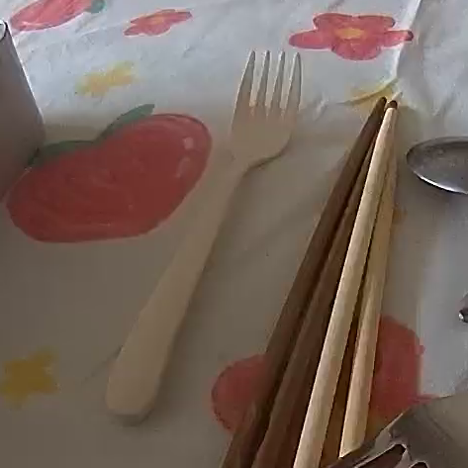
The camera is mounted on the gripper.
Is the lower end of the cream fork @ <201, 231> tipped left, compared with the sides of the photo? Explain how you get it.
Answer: Ends: lower <118, 417>; upper <298, 54>
Result: yep
